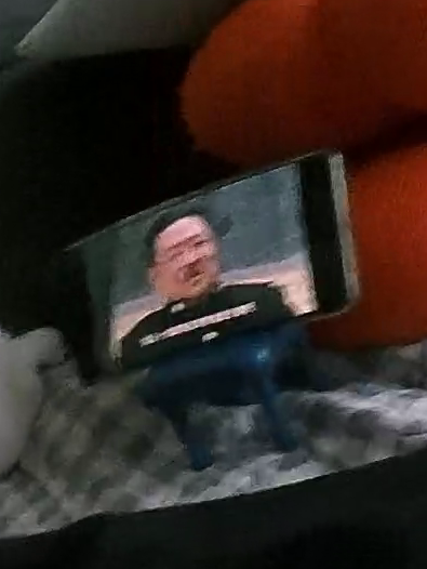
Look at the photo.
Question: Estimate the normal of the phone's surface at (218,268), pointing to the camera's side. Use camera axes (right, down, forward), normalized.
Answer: x=-0.53, y=-0.03, z=-0.85

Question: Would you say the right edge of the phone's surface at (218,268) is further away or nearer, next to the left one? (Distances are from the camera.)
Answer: nearer

